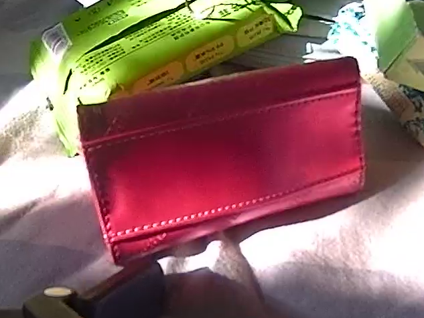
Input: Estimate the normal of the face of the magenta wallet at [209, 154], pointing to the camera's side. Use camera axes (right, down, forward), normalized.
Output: [0.26, 0.24, -0.94]
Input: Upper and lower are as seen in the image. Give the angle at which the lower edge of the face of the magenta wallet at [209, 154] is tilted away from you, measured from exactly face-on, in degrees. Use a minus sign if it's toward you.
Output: 14
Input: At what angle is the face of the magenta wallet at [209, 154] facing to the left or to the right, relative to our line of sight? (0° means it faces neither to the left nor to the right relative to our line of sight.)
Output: 15 degrees to the right
